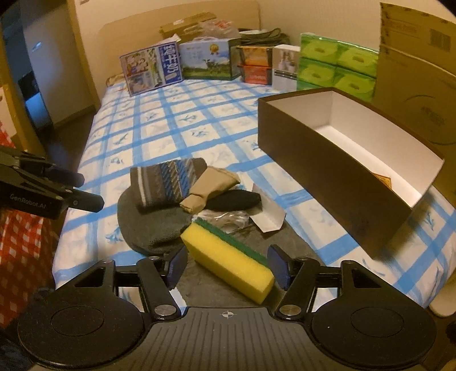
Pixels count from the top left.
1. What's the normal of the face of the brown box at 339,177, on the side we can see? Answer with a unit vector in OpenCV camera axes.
(-0.89, 0.36, -0.28)
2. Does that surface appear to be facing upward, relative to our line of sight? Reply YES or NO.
NO
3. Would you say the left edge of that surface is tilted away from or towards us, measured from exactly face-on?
Away from us
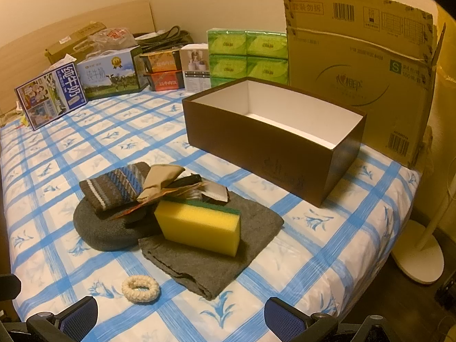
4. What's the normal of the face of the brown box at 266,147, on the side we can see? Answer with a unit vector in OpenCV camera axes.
(-0.66, 0.45, -0.61)
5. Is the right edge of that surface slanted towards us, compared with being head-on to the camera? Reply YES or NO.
YES
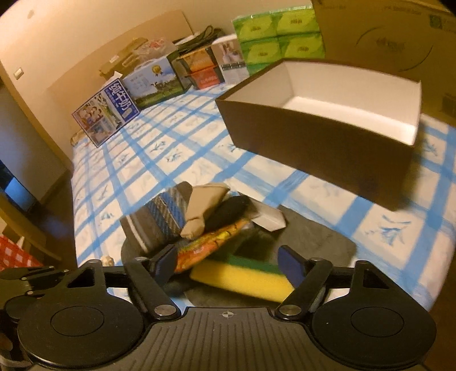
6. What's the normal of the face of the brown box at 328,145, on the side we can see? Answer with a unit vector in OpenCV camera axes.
(-0.68, 0.67, -0.30)
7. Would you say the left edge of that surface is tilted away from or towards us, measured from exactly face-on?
Away from us
